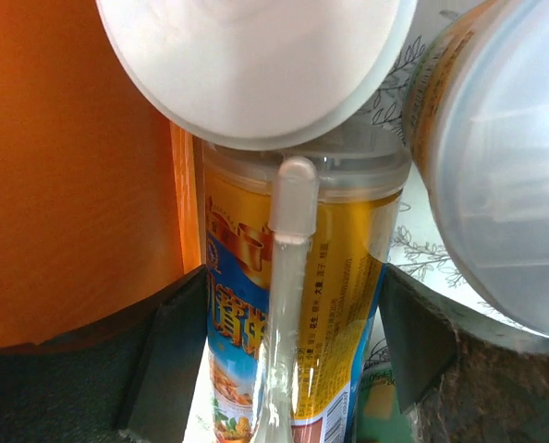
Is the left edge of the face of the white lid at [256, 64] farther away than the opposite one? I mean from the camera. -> yes
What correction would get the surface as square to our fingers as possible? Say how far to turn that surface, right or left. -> turn it right by 9°
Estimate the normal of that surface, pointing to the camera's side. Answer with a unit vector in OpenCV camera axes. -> x=-0.21, y=0.45, z=-0.87
